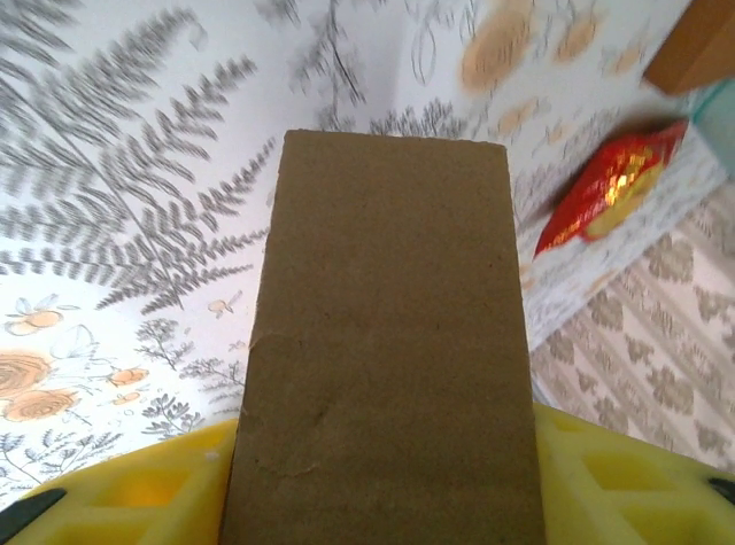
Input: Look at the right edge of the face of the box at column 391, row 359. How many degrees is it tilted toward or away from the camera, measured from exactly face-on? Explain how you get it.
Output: Normal (right, down, forward): [0.03, -0.34, -0.94]
Result: 5 deg away
